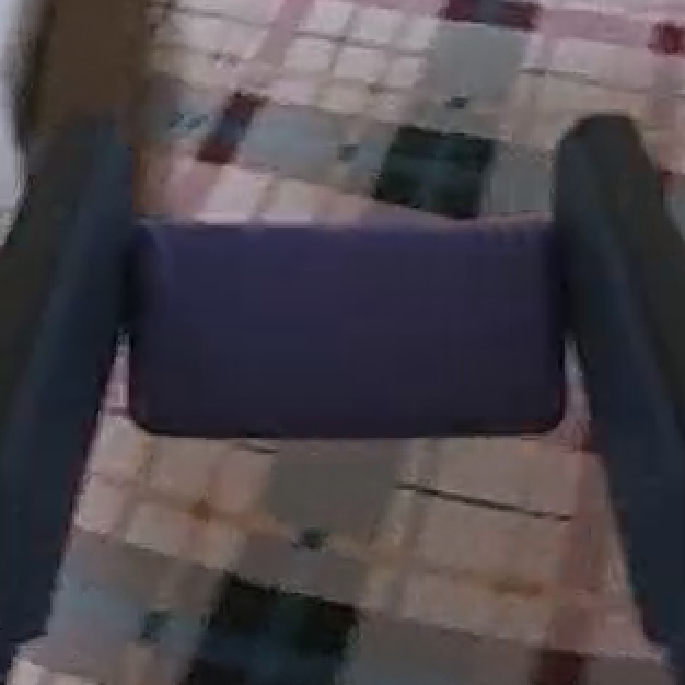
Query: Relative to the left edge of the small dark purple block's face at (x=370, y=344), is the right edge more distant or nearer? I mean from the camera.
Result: More distant
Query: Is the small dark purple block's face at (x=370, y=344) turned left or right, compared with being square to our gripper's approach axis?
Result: Right
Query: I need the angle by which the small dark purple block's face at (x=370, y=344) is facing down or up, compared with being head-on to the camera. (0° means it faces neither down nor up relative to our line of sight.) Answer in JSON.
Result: {"direction": "down", "degrees": 6}
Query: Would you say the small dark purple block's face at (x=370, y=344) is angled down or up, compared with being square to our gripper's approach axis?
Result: Up
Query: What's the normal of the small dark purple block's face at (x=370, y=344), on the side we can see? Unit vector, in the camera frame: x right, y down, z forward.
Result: [0.14, 0.11, -0.98]
